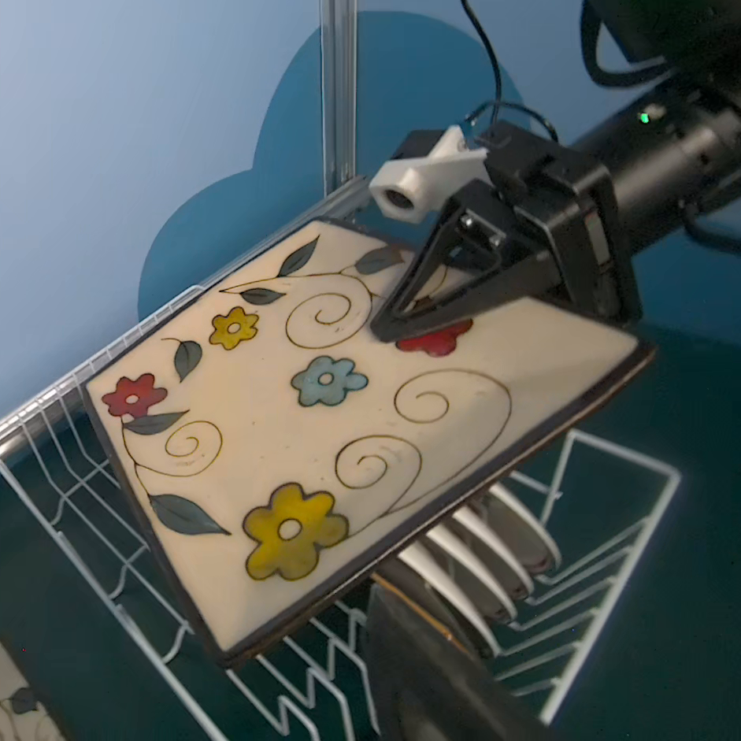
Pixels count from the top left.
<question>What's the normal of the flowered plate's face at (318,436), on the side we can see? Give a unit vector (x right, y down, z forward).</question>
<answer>[-0.20, -0.66, -0.73]</answer>
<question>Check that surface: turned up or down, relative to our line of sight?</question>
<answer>Up.</answer>
